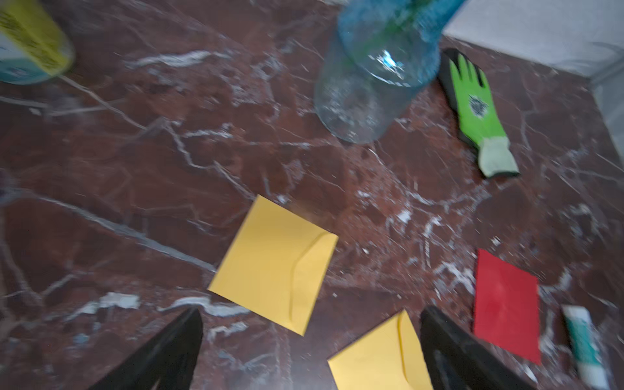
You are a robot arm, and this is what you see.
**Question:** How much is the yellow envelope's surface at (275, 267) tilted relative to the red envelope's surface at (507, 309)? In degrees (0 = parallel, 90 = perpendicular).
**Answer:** 2 deg

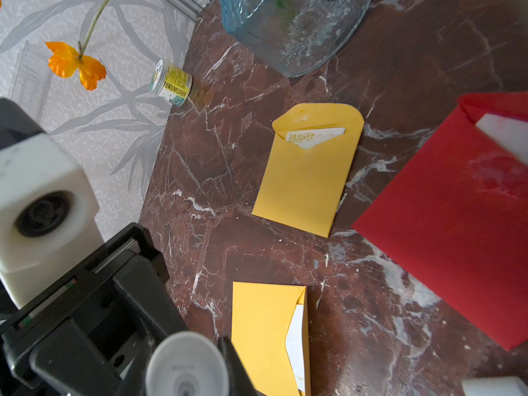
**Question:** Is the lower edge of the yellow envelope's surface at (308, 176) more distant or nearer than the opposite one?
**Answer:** Nearer

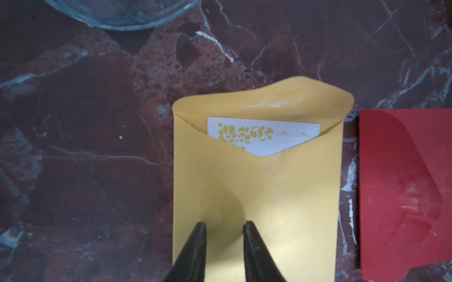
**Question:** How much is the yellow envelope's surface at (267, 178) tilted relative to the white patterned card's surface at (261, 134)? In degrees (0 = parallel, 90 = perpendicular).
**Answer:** 1 deg

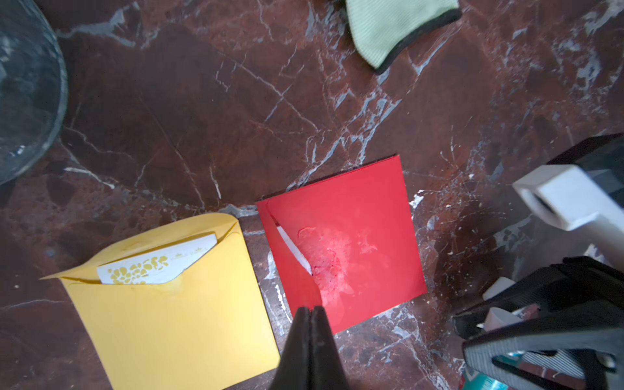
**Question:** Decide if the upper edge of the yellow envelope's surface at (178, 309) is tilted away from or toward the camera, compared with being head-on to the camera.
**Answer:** Toward

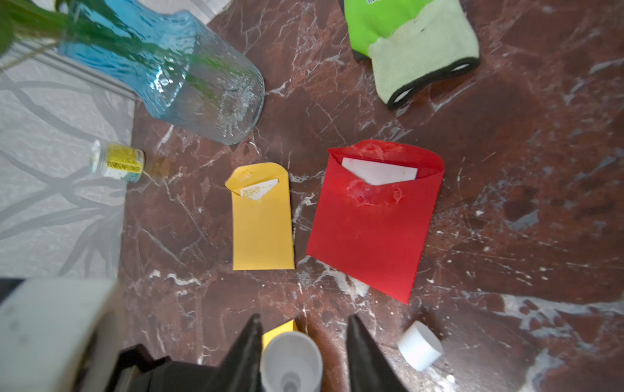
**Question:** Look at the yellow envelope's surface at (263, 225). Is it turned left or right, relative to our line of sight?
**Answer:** Left

